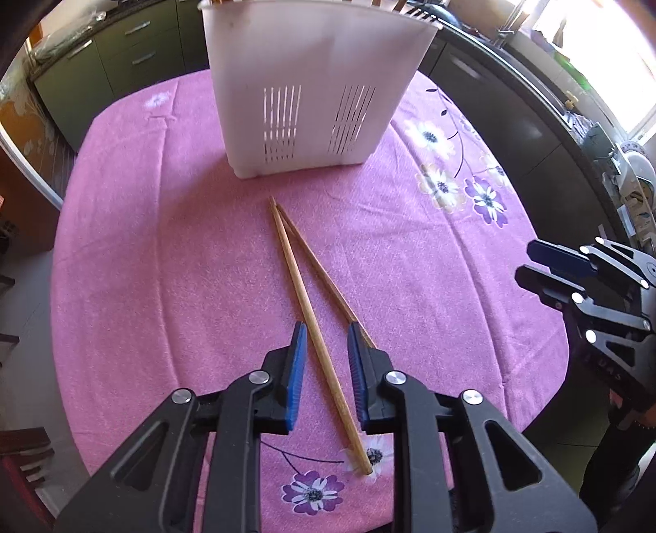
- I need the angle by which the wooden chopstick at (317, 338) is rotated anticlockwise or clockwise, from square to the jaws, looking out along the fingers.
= anticlockwise by 22°
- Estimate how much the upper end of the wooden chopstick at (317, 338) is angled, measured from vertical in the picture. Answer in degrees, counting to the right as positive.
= -19
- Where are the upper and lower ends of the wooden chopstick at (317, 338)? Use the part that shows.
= (271, 197) and (368, 474)
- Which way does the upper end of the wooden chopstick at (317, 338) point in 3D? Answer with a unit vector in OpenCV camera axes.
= (-0.33, -0.91, 0.25)
